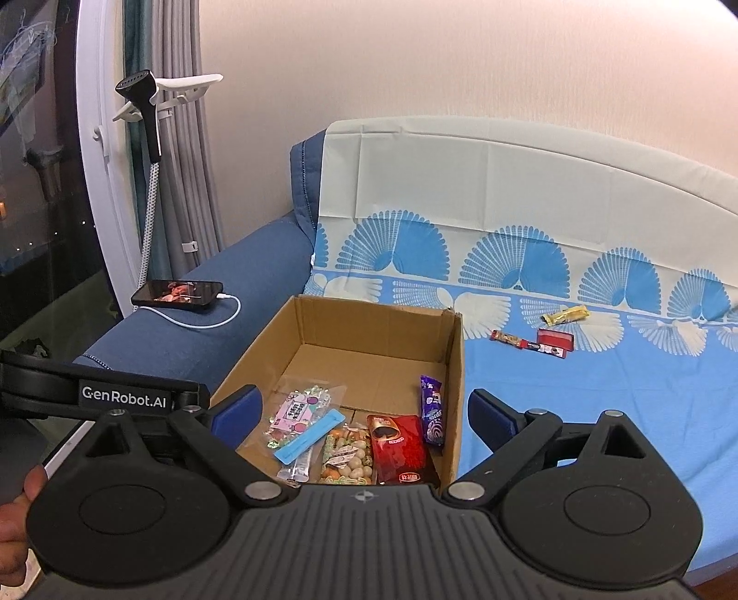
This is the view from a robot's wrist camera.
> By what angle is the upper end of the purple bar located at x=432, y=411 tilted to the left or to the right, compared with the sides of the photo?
3° to the left
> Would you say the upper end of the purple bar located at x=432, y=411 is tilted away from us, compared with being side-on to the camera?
yes
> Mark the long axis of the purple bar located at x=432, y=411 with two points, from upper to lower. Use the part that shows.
x=429, y=375 and x=433, y=448
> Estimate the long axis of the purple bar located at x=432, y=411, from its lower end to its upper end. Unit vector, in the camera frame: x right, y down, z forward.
(0.07, -0.57, 0.82)
